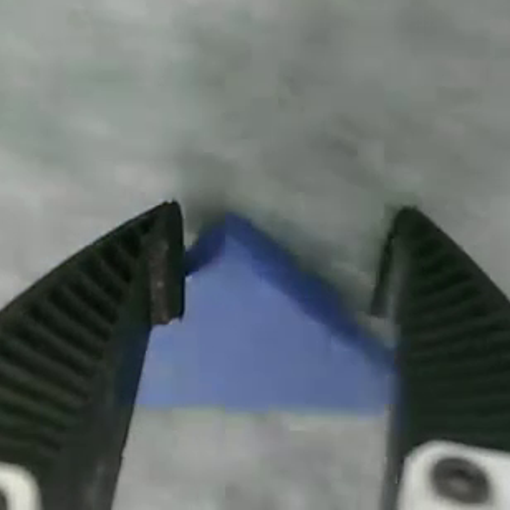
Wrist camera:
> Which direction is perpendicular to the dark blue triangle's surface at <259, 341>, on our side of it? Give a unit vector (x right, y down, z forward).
[0.03, 0.56, -0.83]
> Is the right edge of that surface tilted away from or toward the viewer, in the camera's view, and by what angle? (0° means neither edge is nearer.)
Away from the viewer by 2°.
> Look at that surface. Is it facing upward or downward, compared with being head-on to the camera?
Downward.
